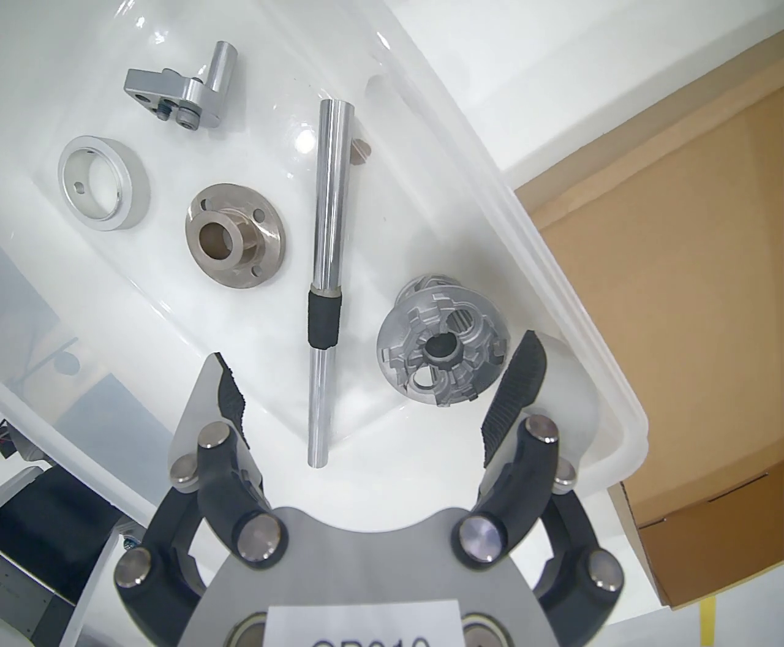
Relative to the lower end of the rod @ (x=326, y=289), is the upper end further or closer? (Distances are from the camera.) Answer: closer
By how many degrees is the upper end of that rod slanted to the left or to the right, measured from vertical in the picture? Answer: right by 3°
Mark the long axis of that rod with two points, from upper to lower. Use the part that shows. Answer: (x=336, y=99) and (x=317, y=467)
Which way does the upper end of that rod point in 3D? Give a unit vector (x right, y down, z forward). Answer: [0.12, -0.93, -0.35]
